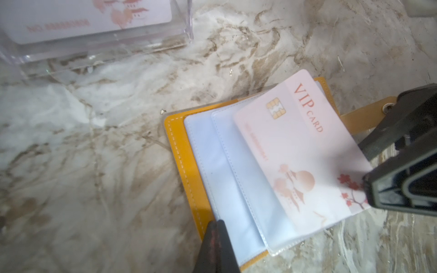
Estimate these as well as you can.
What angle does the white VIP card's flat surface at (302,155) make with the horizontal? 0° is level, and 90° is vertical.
29°
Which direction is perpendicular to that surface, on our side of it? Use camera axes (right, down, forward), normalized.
x=-0.16, y=-0.13, z=-0.98
